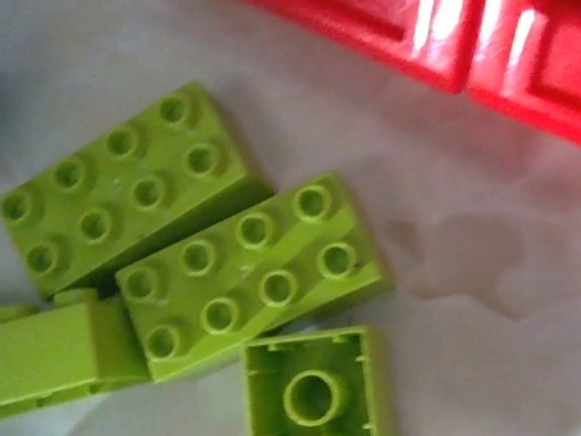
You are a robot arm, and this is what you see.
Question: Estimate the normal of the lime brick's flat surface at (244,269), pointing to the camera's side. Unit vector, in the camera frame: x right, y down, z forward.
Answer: x=-0.34, y=-0.23, z=-0.91

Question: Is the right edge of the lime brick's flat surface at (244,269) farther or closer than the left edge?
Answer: closer

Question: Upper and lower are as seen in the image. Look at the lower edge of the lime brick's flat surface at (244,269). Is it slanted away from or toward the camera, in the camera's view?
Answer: toward

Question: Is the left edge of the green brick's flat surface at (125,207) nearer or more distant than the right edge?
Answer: more distant

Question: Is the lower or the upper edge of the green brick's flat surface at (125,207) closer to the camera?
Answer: lower

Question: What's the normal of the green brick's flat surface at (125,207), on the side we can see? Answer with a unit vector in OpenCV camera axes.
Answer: x=-0.36, y=-0.24, z=-0.90

